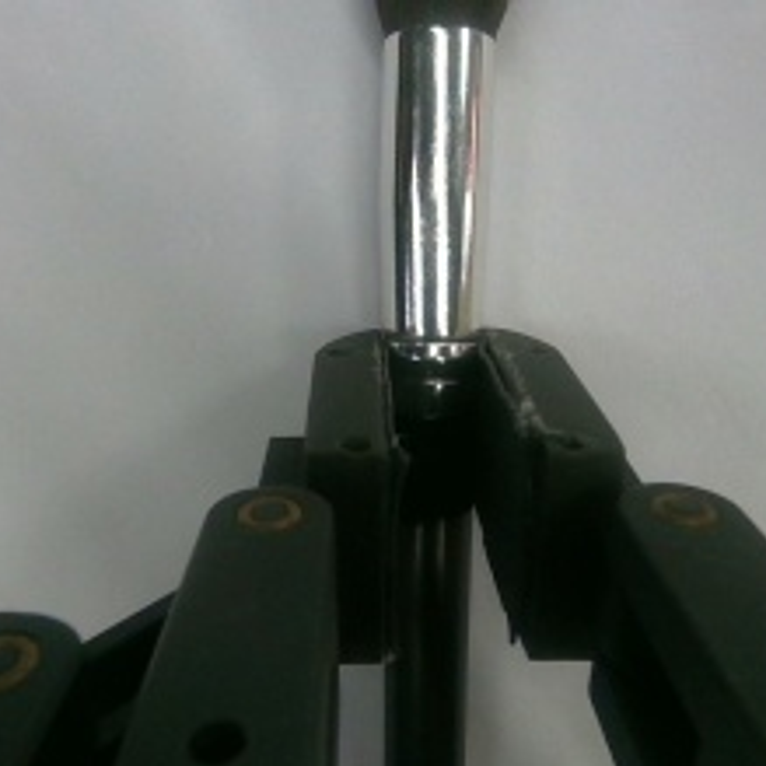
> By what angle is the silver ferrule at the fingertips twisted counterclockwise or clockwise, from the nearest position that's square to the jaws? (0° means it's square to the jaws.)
clockwise by 2°
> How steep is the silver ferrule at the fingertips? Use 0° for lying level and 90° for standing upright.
2°
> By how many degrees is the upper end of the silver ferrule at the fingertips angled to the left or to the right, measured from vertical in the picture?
to the right by 3°
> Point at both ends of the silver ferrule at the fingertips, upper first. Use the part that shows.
(440, 29) and (422, 358)
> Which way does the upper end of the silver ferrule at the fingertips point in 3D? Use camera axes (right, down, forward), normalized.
x=0.04, y=-0.99, z=-0.14
